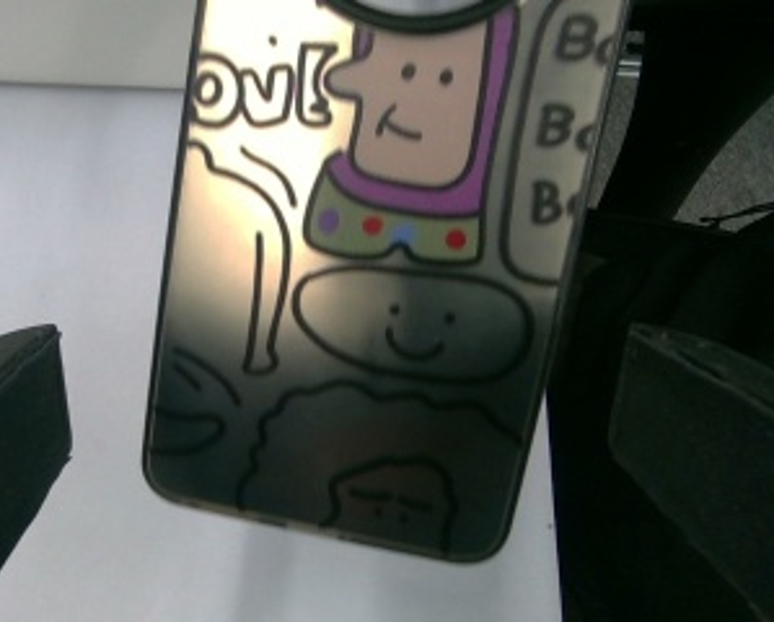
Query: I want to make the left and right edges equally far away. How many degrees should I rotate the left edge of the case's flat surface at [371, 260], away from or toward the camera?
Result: turn it 1 degree away from the camera
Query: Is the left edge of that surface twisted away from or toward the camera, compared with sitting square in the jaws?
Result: away
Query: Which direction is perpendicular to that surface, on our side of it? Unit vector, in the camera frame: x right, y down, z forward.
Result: x=0.04, y=0.14, z=-0.99
